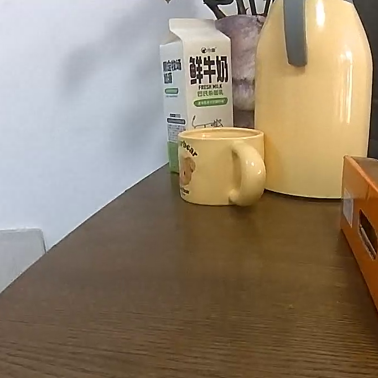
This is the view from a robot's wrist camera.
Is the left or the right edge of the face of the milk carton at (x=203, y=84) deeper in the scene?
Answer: The right edge.
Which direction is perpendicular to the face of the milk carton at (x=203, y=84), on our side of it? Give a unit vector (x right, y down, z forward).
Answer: [0.45, 0.19, -0.87]
